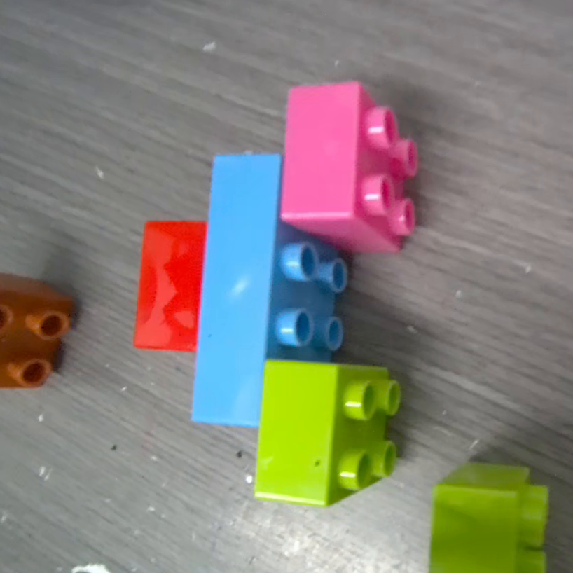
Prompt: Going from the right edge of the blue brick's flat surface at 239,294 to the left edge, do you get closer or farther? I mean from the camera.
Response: Farther.

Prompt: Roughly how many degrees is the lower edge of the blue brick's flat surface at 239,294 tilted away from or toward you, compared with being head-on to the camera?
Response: Toward by 12°.

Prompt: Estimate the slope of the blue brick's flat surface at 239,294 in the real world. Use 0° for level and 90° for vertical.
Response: 1°.

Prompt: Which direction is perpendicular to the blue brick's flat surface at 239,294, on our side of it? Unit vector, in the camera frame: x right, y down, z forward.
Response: (-0.58, -0.18, -0.79)

